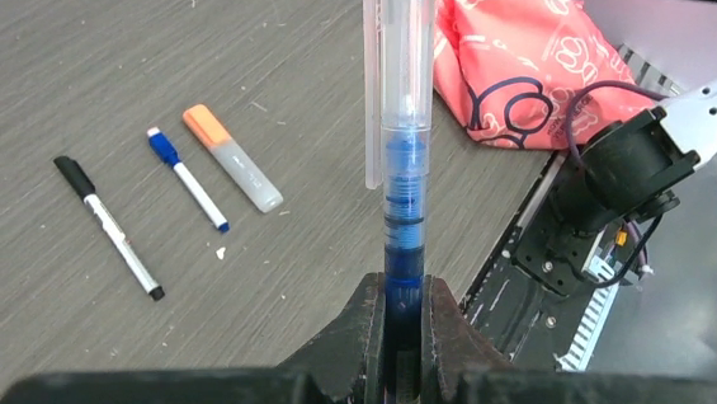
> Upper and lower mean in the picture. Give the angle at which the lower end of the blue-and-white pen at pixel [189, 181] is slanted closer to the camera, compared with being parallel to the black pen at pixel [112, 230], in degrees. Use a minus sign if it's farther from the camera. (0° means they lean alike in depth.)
-2
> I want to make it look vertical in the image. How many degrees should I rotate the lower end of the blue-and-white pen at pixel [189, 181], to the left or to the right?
turn it left by 38 degrees
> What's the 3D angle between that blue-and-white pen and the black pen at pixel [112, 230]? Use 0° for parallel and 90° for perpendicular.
3 degrees
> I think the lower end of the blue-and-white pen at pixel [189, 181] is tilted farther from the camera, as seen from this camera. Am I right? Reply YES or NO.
NO
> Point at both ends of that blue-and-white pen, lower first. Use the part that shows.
[227, 230] and [149, 129]
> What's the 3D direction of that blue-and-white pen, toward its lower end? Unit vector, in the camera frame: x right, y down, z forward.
x=0.62, y=0.76, z=-0.18
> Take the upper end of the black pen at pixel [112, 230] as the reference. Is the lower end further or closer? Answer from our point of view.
closer
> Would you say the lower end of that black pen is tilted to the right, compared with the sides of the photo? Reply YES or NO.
YES
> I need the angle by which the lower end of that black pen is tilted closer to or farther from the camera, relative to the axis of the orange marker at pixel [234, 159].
closer by 2 degrees
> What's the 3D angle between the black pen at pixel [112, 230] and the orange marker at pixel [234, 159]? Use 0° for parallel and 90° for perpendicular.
5 degrees
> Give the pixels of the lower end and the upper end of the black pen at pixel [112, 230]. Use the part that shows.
[159, 299] and [61, 155]
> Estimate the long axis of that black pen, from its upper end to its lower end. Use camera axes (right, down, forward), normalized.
x=0.60, y=0.77, z=-0.22
